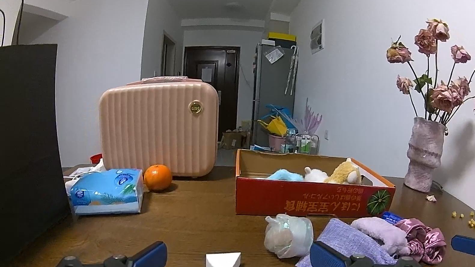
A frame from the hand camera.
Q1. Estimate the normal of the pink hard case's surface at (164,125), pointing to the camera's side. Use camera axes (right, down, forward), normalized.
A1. x=0.06, y=0.14, z=-0.99

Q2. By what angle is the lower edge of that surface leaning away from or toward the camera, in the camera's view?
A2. 6 degrees away from the camera

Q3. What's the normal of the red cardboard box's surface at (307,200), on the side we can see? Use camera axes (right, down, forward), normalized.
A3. x=-0.02, y=0.20, z=-0.98

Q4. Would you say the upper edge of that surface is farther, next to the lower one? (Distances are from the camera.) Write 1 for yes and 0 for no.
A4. 0

